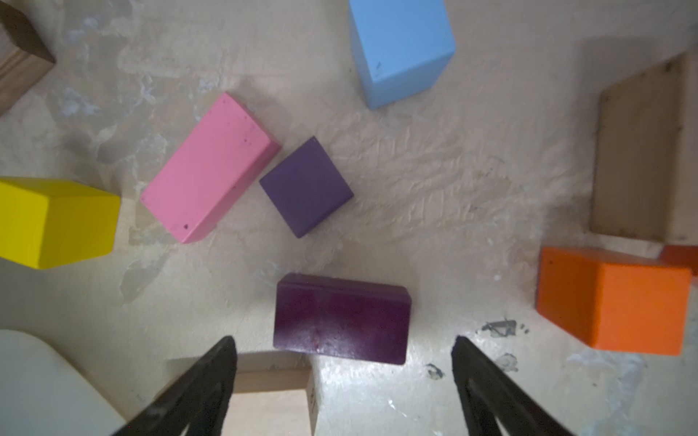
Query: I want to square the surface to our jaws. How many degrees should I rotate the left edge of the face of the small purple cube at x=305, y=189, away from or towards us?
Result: Turn it 4 degrees towards us
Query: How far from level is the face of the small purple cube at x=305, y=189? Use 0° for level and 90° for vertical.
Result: 1 degree
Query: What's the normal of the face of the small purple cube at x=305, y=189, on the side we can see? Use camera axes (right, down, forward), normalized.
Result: (-0.05, 0.09, -0.99)
